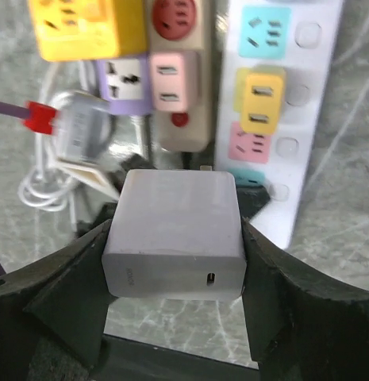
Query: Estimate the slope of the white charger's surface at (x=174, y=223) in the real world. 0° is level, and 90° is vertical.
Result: 79 deg.
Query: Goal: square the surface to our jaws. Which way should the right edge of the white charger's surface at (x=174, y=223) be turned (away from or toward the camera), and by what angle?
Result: Turn it 1 deg away from the camera.
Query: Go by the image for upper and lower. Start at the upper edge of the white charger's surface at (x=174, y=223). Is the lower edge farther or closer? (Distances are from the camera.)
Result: Closer.
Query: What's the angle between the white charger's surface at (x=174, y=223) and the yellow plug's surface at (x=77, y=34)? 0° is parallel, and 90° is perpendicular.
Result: 79 deg.
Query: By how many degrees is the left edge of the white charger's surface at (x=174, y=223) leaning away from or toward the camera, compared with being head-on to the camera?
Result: 4 deg away from the camera.
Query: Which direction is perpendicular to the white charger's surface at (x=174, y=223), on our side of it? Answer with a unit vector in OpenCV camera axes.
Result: [-0.03, -0.80, -0.60]
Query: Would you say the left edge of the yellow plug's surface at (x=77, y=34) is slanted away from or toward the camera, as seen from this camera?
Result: Away from the camera.
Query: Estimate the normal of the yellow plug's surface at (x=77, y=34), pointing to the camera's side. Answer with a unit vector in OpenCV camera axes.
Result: [-0.19, 0.43, -0.88]
